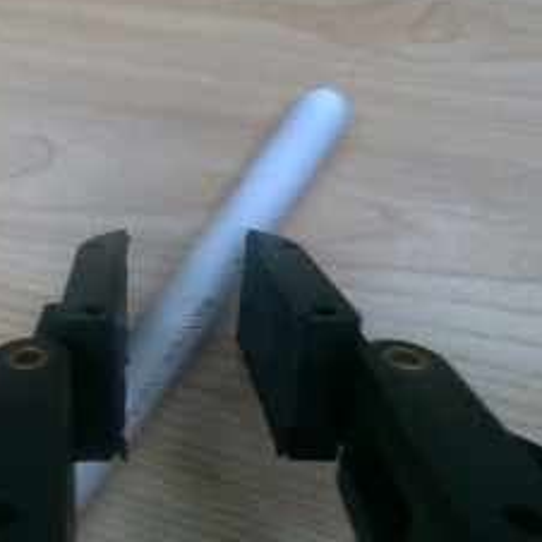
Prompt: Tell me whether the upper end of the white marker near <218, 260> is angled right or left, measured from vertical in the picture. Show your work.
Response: Ends: upper <334, 89>; lower <108, 422>
Result: right

